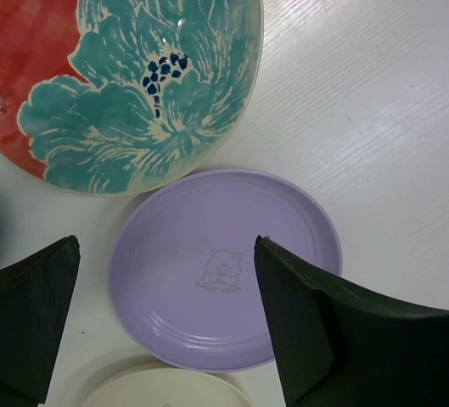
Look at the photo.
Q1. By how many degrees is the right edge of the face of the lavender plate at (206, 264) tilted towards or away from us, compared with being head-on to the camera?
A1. away by 6 degrees

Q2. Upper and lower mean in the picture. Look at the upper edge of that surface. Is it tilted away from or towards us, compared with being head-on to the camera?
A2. towards

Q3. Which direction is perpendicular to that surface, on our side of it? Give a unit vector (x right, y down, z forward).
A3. [0.15, 0.34, -0.93]

